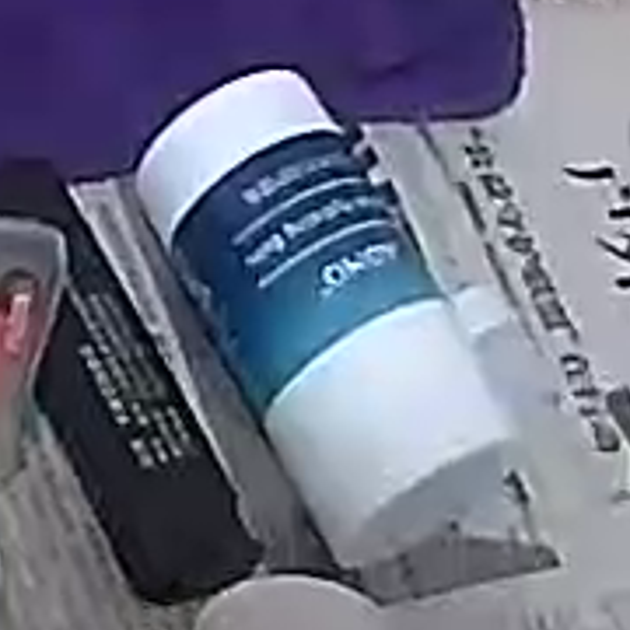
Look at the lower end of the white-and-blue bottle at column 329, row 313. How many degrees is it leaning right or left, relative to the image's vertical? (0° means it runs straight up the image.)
26 deg right
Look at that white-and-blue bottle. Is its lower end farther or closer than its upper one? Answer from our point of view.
closer
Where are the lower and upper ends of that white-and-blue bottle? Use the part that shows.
column 434, row 537 and column 216, row 92
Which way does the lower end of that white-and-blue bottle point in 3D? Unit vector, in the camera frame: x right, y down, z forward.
[0.44, 0.83, -0.35]
